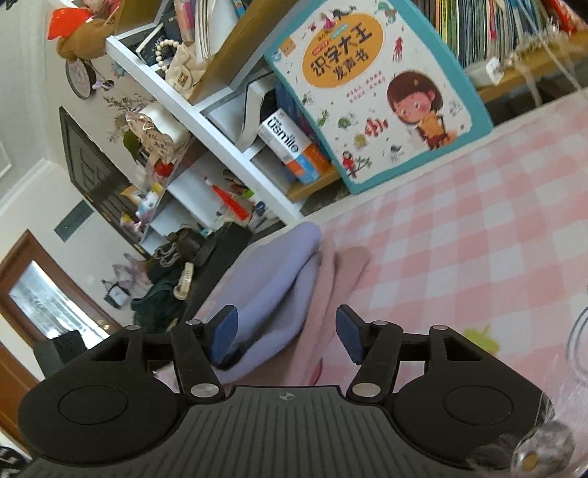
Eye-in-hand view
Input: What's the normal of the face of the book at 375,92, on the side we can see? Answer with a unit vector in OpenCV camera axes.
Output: (-0.62, 0.46, -0.64)
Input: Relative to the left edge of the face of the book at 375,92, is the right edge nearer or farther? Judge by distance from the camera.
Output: nearer
